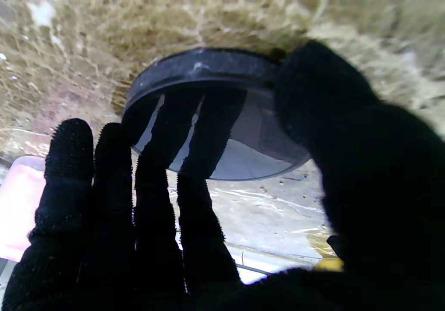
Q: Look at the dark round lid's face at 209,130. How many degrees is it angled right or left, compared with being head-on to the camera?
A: 7° left
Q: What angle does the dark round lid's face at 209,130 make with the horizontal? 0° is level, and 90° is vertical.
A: 5°
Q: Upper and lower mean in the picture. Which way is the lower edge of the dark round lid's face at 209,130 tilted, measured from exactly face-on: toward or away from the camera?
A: away
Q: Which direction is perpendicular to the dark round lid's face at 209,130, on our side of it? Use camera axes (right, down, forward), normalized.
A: x=-0.05, y=0.83, z=-0.56
